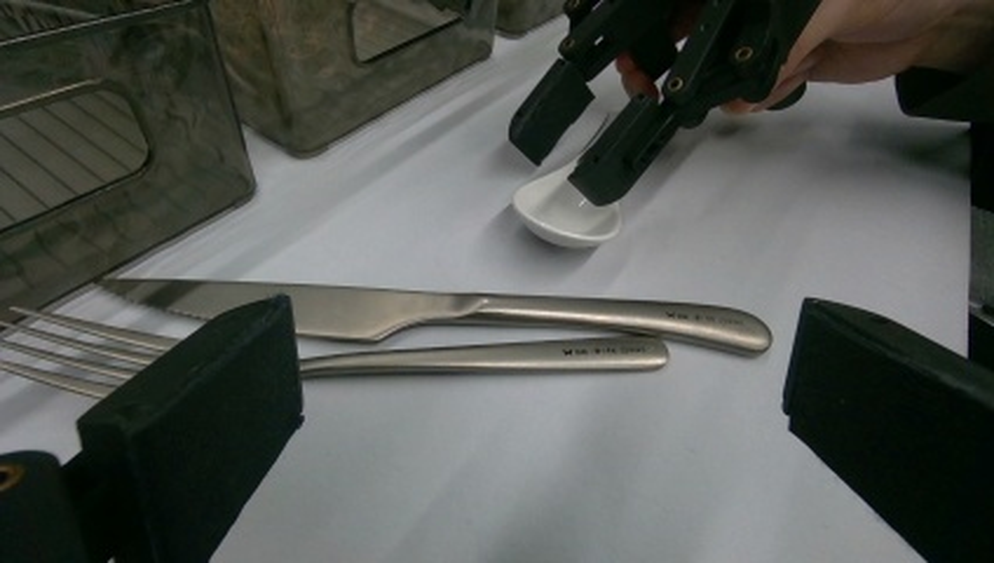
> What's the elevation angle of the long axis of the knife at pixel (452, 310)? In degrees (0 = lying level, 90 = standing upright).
1°
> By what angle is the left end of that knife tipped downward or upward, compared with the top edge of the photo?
up by 2°
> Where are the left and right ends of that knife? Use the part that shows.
(98, 296) and (770, 322)
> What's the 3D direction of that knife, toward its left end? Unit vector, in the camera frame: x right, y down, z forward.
x=-1.00, y=-0.04, z=-0.08
